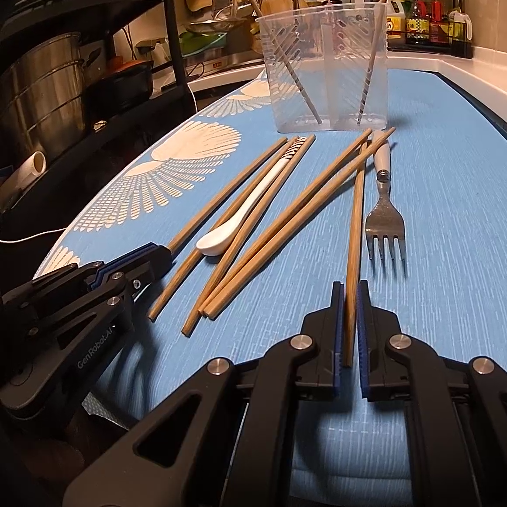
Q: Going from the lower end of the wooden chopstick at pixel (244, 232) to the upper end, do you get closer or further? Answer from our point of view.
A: further
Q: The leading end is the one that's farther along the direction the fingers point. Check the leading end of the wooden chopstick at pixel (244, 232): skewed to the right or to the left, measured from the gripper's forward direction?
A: right
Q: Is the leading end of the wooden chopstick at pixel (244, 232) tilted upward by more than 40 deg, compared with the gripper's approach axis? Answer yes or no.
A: no
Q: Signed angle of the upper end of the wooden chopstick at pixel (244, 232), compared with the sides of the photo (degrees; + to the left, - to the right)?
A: -34
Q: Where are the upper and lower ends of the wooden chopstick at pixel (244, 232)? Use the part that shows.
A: (315, 135) and (183, 334)
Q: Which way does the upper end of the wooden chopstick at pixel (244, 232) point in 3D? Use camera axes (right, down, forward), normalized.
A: [0.42, -0.71, 0.57]
